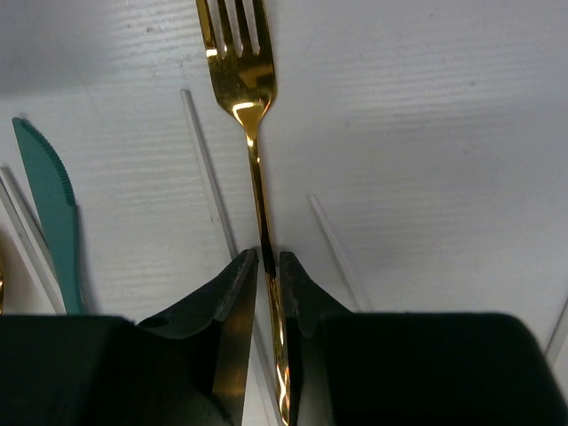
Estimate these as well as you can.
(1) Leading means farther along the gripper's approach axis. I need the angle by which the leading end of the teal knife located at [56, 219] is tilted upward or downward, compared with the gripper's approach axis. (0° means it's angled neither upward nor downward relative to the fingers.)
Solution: upward by 57°
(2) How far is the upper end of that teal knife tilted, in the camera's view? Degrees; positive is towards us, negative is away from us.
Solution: 15
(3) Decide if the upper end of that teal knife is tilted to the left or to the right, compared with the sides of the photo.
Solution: to the left
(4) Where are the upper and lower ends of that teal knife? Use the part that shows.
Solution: [33, 117] and [79, 314]
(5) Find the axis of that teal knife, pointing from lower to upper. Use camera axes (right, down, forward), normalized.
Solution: [-0.02, -0.96, -0.29]
